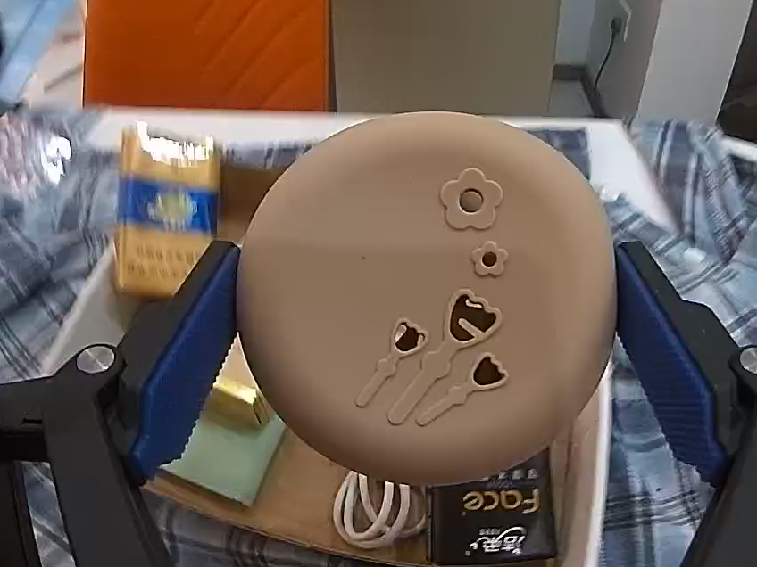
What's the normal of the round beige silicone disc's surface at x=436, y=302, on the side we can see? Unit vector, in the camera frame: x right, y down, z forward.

(-0.15, -0.10, -0.98)

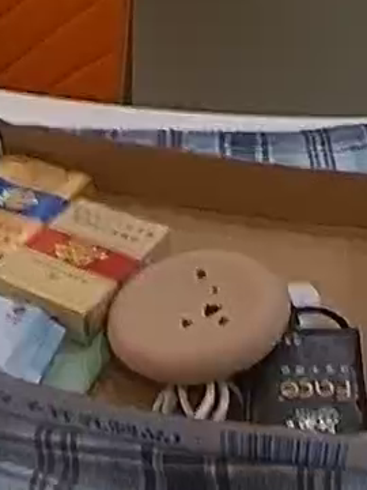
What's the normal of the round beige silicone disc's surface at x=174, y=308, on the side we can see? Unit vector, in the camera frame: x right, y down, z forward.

(-0.27, -0.68, -0.68)

